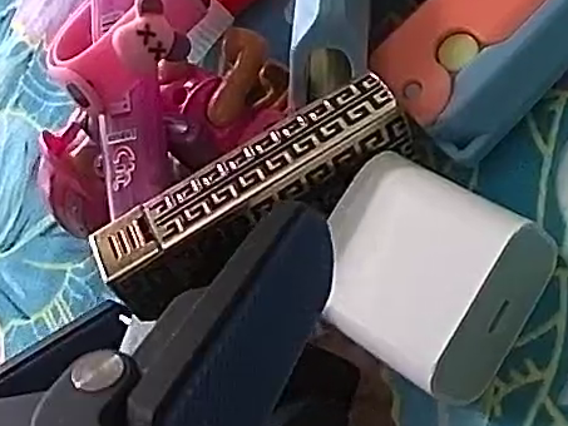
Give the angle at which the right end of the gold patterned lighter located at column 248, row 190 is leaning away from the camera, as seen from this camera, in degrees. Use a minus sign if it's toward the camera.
-2

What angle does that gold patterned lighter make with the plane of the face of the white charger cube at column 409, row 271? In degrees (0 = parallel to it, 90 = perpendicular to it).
15 degrees

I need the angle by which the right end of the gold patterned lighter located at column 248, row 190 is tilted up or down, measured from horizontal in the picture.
34 degrees up

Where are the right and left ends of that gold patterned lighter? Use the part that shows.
column 393, row 94 and column 107, row 286

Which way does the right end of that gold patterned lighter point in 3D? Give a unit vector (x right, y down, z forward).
x=0.83, y=-0.56, z=-0.01

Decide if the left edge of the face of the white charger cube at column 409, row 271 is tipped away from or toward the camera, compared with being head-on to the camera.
Away from the camera

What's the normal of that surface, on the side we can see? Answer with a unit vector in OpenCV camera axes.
x=-0.57, y=-0.36, z=-0.74

